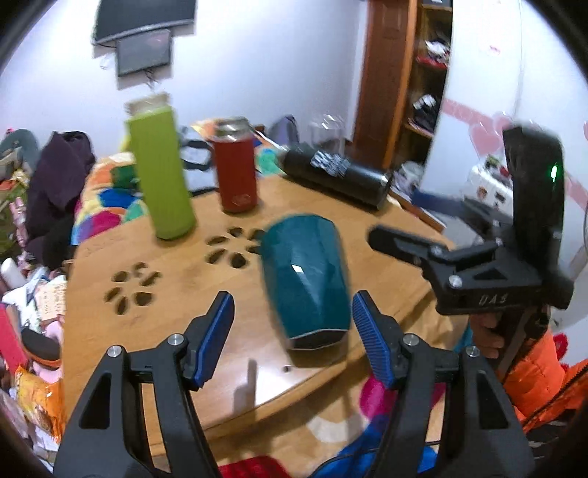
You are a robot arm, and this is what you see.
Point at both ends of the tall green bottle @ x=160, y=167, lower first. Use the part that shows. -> x=179, y=236 and x=148, y=96
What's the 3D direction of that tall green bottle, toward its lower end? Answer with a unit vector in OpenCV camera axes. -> x=-0.01, y=0.79, z=0.61
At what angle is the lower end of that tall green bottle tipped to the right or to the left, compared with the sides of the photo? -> 12 deg to the right
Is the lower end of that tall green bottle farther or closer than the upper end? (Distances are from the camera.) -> farther
